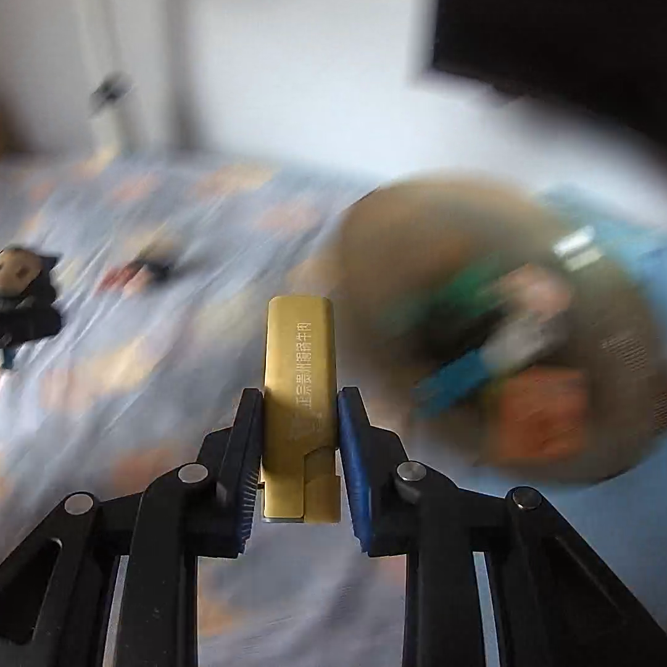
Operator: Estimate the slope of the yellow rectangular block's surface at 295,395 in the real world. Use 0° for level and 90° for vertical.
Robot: 7°
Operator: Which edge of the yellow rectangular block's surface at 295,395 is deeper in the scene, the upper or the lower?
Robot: the upper edge
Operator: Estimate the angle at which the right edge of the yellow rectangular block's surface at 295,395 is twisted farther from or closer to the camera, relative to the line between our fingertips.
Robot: 0°
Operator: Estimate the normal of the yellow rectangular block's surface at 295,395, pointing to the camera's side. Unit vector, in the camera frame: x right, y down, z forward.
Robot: [0.08, -0.51, -0.86]
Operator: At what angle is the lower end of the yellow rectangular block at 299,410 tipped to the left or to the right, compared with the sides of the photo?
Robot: 0°
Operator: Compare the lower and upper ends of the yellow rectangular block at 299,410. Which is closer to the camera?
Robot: the lower end
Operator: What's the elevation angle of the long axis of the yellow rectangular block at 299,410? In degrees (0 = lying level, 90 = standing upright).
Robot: 7°
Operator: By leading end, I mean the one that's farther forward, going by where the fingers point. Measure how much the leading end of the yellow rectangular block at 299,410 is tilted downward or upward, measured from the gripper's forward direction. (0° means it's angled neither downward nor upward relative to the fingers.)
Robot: 40° upward
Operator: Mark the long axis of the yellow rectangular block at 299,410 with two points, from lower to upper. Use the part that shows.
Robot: 298,524 and 299,295
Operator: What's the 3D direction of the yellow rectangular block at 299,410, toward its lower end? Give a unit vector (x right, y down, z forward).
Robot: [0.04, 0.86, -0.50]
